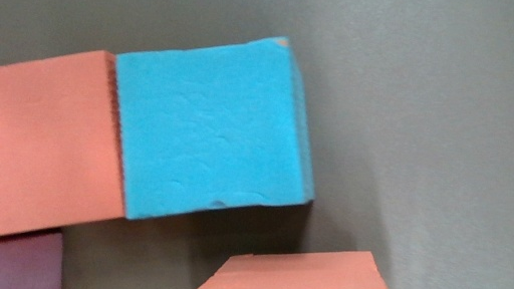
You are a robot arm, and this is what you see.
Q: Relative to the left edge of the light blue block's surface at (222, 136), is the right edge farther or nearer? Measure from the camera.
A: nearer
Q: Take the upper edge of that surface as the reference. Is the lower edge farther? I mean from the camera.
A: no
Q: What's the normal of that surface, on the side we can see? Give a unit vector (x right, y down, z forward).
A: [-0.20, -0.12, -0.97]
